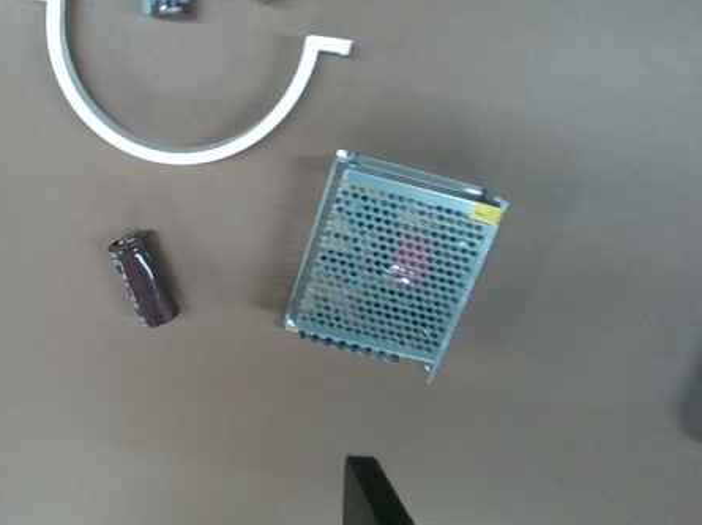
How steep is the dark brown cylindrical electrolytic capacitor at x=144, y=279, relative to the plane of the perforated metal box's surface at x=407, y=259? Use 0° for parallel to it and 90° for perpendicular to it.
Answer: 7°
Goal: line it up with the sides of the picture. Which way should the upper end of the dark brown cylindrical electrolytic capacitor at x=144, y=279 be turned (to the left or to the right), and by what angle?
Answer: turn it 24° to the right
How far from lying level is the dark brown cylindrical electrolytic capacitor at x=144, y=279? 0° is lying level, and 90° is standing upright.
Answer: 6°
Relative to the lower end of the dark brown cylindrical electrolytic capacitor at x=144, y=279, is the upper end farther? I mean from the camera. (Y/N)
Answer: N
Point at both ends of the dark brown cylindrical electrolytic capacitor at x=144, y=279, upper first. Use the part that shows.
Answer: x=125, y=236 and x=164, y=323
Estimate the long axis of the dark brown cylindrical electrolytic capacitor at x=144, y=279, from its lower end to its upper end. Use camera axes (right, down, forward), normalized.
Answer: x=-0.33, y=-0.90, z=-0.27
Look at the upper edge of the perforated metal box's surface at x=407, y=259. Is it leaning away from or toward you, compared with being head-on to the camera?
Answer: toward me
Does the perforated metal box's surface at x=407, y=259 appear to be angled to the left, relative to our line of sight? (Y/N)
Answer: N
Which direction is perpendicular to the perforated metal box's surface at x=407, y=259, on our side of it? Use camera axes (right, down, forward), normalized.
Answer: x=0.16, y=0.35, z=-0.92
